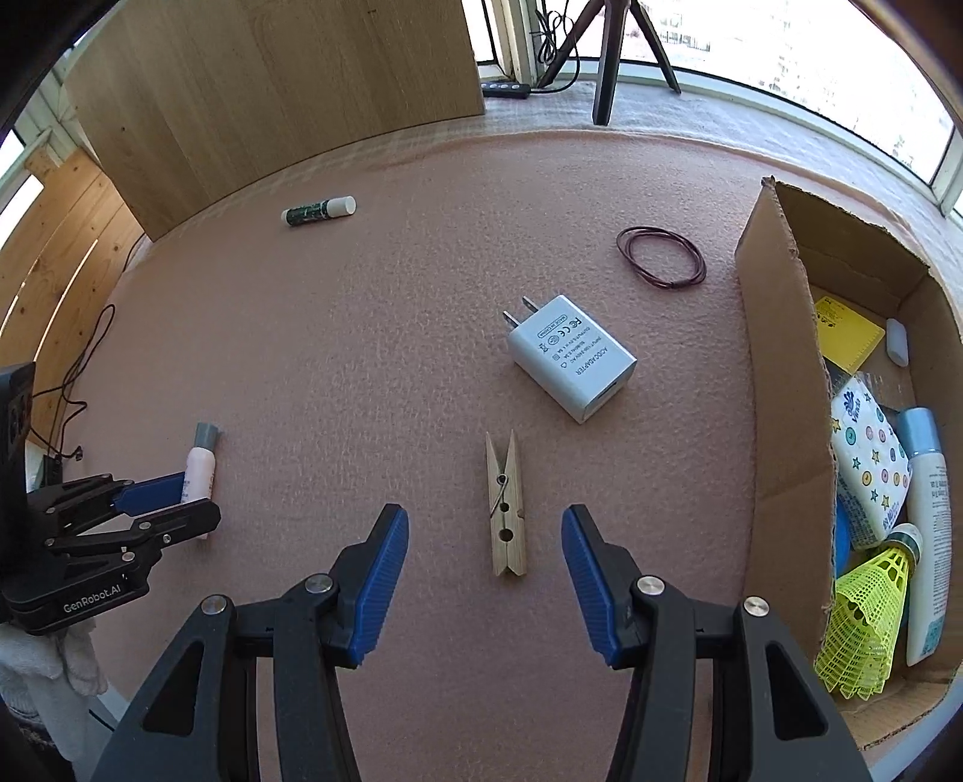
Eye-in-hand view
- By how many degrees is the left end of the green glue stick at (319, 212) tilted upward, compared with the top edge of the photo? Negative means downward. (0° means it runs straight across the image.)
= -12
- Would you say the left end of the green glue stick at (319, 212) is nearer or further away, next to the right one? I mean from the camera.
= further away
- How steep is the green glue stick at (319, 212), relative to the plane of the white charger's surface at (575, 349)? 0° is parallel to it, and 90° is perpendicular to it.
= 1°
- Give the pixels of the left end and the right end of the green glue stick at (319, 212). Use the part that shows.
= (282, 221) and (356, 204)
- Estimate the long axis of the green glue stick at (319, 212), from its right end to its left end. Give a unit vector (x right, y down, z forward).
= x=-0.98, y=-0.07, z=0.19
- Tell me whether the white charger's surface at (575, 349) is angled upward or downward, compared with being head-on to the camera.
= upward
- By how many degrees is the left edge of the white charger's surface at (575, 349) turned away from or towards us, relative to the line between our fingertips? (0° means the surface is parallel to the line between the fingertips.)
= 10° away from us
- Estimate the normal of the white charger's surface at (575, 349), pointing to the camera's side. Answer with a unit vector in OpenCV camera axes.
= x=-0.17, y=-0.40, z=-0.90
